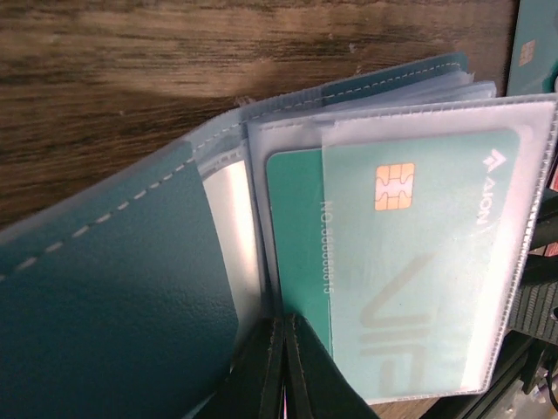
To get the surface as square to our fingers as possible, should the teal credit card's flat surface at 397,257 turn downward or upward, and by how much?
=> Turn it upward by 2 degrees.
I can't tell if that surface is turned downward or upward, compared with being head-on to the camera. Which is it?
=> Downward.
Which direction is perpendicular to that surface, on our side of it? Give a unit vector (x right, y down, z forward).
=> x=0.04, y=0.44, z=-0.90
